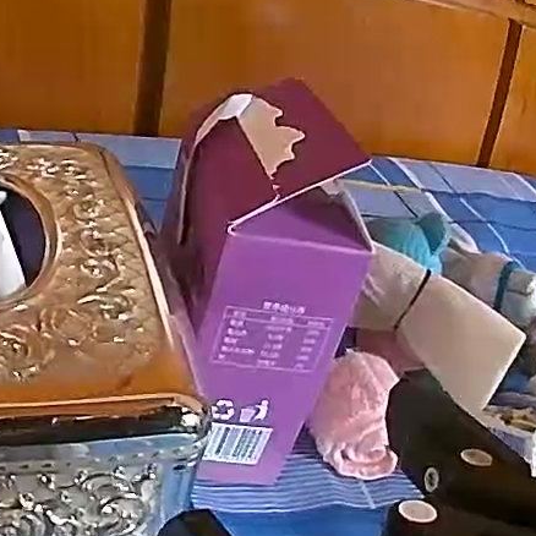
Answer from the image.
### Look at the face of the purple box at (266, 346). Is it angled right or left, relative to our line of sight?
Right.

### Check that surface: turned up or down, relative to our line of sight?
Down.

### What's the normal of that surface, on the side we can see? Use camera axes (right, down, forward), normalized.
[0.26, 0.52, -0.81]

